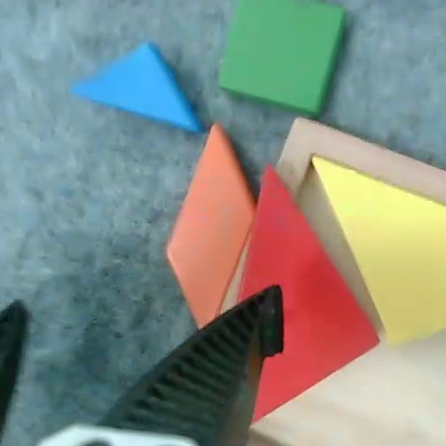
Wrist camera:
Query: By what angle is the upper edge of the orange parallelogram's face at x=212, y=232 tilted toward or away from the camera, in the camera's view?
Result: toward by 3°
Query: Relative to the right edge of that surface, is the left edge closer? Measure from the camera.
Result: no
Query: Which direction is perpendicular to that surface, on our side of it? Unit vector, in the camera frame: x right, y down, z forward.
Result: (-0.36, 0.03, -0.93)
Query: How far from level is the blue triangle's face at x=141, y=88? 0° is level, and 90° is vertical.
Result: 2°
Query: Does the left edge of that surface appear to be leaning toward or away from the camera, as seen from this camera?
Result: away
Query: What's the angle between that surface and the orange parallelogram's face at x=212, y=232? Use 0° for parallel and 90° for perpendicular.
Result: 3°
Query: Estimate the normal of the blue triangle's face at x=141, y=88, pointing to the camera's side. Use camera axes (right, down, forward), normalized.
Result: (-0.31, 0.05, -0.95)
